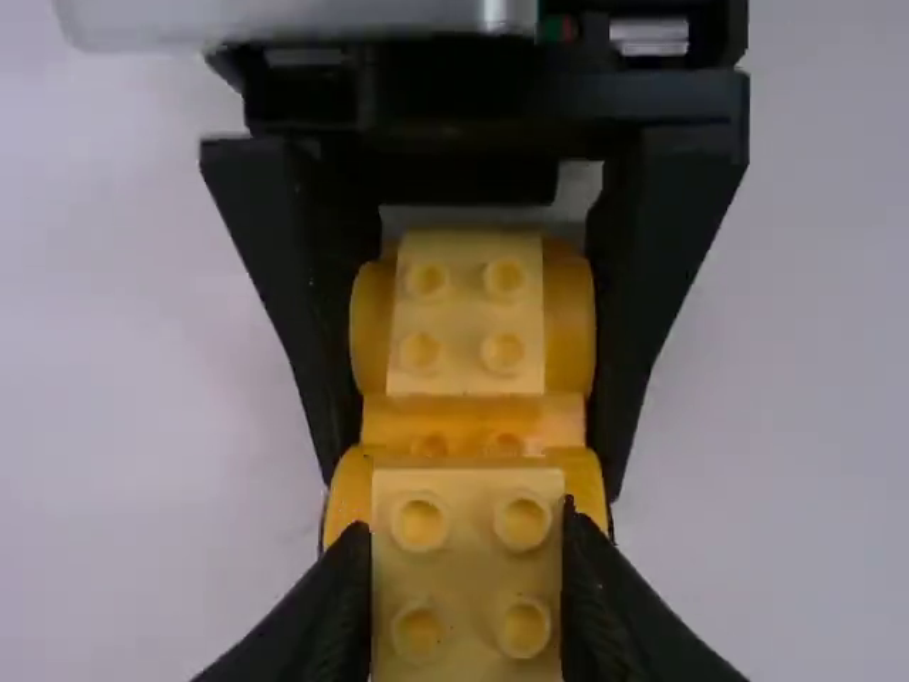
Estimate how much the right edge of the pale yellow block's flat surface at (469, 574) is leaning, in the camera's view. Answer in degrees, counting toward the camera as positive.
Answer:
-1
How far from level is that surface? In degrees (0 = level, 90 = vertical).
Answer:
14°
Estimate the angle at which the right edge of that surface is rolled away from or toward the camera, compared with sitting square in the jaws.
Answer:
1° away
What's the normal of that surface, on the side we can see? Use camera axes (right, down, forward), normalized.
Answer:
[0.00, -0.18, -0.98]
